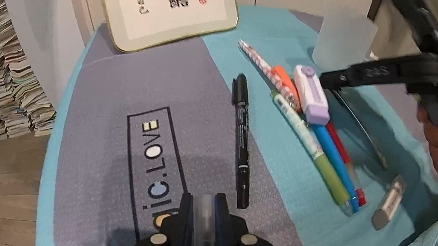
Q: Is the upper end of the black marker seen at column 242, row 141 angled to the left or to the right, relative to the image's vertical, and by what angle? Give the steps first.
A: Ends: upper column 239, row 73; lower column 242, row 208
Result: left by 1 degree
